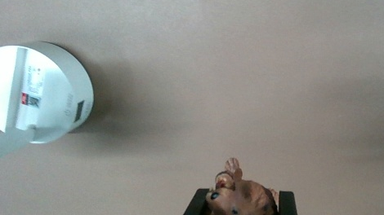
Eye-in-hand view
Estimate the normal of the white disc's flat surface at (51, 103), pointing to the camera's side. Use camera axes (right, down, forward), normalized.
x=-0.34, y=0.29, z=-0.89

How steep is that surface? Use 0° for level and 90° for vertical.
5°

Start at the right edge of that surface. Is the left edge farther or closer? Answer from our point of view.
farther

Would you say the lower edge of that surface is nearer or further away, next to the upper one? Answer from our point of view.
further away

